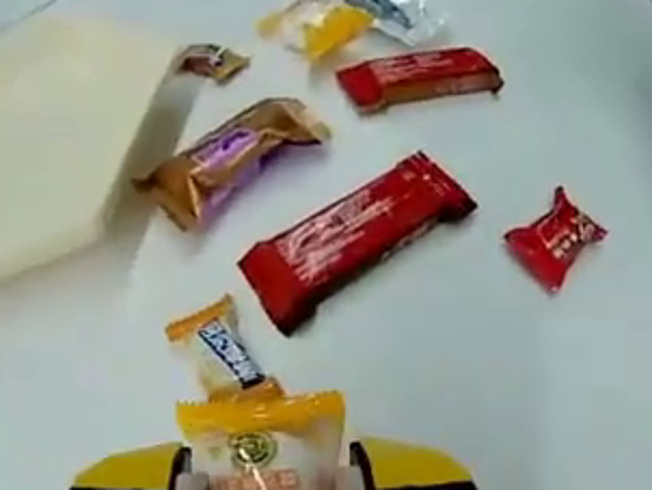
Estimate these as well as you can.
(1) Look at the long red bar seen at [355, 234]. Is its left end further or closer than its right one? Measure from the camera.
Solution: closer
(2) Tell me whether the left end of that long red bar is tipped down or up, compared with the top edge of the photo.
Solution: down
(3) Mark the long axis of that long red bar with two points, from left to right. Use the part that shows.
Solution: [257, 300] and [451, 167]
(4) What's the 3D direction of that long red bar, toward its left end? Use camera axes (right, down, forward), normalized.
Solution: x=-0.79, y=0.53, z=-0.30
